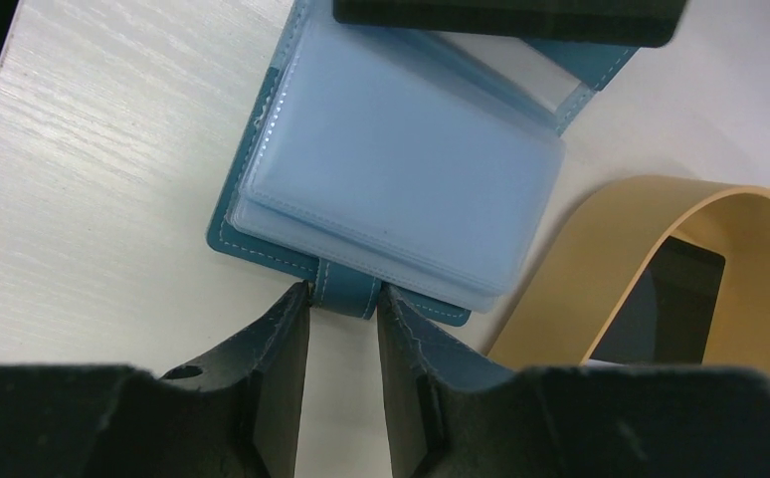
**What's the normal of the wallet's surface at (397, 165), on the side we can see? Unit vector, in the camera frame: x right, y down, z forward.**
[0.36, 0.16, -0.92]

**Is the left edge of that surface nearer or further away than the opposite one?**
nearer

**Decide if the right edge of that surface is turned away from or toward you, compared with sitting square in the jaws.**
away from me

